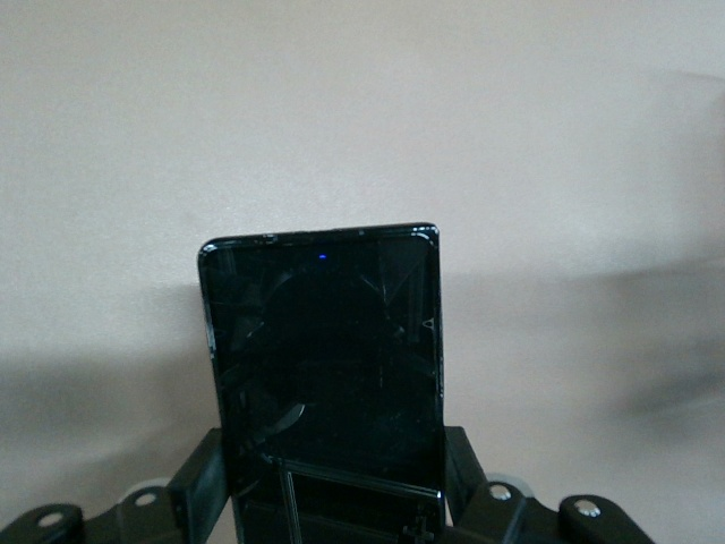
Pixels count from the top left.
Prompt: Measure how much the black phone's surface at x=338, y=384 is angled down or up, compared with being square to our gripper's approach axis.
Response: down by 6°

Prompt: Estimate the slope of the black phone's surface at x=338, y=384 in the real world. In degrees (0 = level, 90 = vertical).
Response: 24°

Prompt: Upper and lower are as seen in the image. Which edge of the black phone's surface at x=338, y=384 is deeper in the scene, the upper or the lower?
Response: lower

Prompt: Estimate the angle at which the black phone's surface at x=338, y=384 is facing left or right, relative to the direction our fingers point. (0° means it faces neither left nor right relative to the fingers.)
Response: right by 1°

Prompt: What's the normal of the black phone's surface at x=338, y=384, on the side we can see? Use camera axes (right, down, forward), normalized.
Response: (0.01, 0.17, -0.99)

